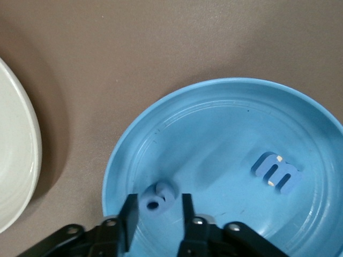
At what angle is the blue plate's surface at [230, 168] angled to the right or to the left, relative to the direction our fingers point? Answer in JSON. {"direction": "left", "degrees": 4}
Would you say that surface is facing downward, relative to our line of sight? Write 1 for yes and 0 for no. 1
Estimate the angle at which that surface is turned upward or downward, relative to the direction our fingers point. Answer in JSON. {"direction": "down", "degrees": 6}
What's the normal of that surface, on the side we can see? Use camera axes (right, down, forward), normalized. (-0.07, 0.22, -0.97)
